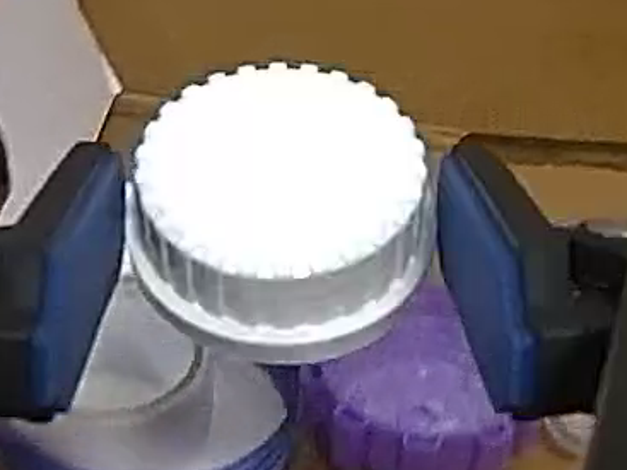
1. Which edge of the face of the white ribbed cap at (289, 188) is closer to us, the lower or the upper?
Lower.
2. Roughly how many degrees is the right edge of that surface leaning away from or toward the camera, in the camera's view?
Toward by 2 degrees.
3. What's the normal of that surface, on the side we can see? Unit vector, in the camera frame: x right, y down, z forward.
x=-0.01, y=-0.65, z=-0.76
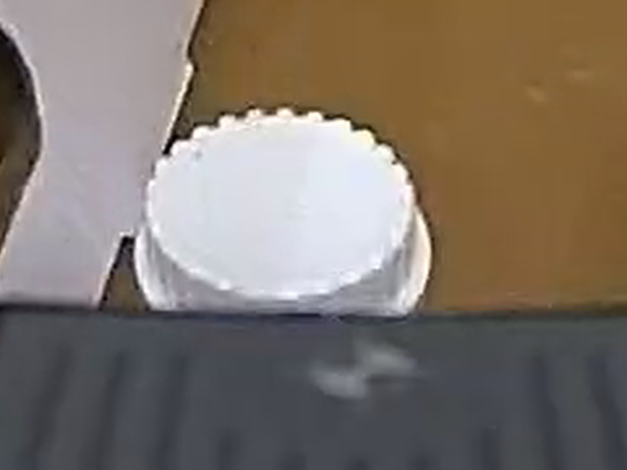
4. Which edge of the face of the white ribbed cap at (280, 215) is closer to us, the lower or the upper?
Lower.
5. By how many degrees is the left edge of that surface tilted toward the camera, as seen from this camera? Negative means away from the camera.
-4
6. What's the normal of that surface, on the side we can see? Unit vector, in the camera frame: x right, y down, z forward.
x=-0.04, y=-0.62, z=-0.78
